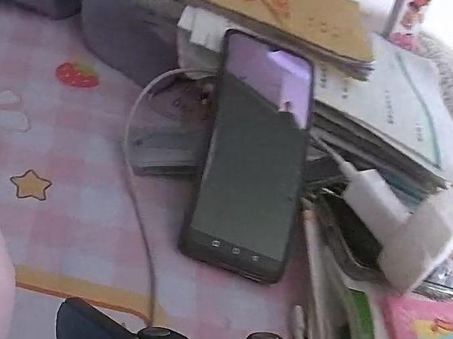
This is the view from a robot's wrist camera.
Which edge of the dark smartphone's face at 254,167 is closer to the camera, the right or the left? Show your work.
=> Normal (right, down, forward): (0.31, -0.28, -0.91)
Result: the left edge
